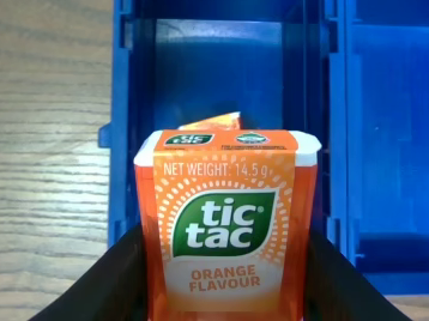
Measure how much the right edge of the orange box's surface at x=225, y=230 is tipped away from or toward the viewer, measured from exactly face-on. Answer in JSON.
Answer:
{"direction": "away", "degrees": 2}
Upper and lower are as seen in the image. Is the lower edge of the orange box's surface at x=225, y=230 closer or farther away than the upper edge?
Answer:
farther away
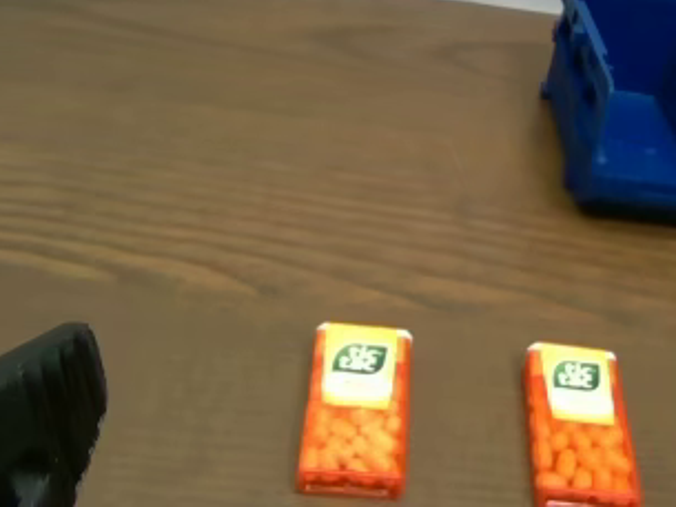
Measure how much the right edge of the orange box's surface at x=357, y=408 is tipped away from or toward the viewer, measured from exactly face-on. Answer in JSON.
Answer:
{"direction": "away", "degrees": 3}
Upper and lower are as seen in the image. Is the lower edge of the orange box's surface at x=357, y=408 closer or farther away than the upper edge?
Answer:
closer
